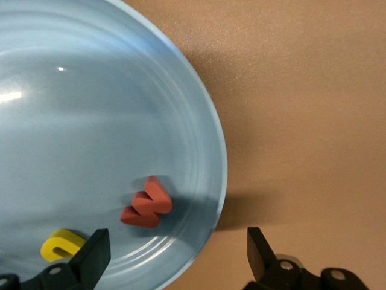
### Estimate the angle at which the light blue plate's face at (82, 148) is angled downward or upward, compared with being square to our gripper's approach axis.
Downward by 11 deg

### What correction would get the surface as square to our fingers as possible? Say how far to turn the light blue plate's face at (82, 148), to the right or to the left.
Turn it to the left by 3 deg

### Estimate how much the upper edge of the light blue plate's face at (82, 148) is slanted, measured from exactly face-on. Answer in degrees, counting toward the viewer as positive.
20

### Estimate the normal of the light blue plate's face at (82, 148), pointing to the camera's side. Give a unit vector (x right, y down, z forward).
x=0.05, y=0.30, z=-0.95

